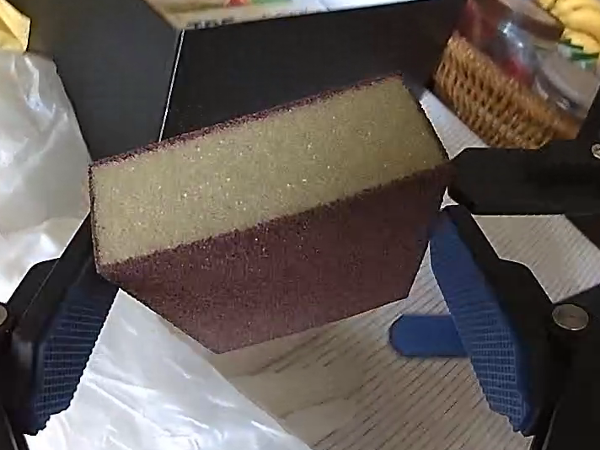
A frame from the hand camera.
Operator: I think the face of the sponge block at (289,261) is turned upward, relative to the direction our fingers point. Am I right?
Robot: no
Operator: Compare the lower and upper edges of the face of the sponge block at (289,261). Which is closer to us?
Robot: upper
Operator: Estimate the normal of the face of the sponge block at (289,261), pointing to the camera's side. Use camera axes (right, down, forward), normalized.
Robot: (0.26, 0.86, -0.44)
